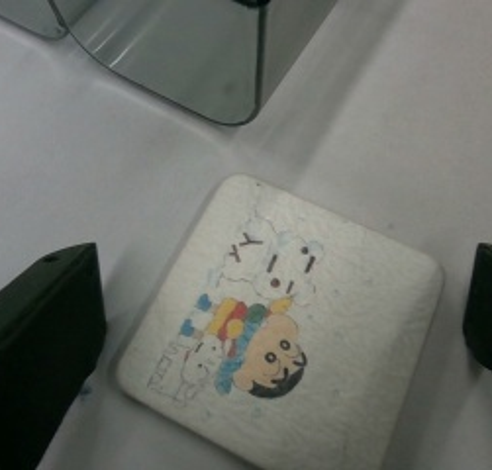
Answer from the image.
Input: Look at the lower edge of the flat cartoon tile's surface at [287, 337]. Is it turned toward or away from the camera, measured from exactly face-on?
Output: Toward the camera.
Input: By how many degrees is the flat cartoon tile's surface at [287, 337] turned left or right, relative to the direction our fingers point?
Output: 0 deg.
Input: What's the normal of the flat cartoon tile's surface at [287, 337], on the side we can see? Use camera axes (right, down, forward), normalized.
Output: (0.00, -0.37, -0.93)
